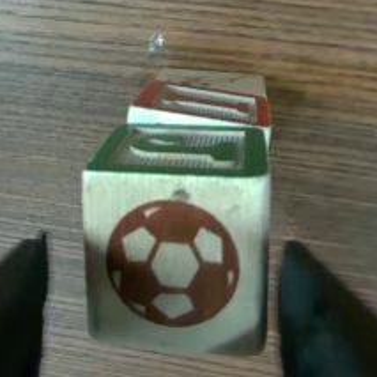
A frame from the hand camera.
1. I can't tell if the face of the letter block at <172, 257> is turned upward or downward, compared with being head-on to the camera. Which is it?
Downward.
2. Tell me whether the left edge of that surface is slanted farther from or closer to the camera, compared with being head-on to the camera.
Farther from the camera.
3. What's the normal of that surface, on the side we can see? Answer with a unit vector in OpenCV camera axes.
x=-0.10, y=0.37, z=-0.92
